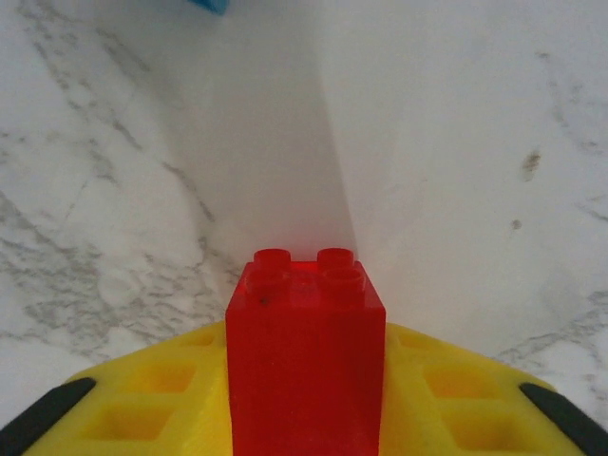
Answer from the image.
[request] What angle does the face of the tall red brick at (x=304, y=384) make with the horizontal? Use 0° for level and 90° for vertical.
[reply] 2°
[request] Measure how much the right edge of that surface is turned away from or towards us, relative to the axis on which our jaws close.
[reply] 3° away
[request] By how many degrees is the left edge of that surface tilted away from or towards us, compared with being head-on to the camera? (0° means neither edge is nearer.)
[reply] 3° towards
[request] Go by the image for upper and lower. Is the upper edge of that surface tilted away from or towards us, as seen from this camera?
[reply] Towards
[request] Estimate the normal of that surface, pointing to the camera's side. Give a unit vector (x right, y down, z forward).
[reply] (0.04, 0.18, -0.98)
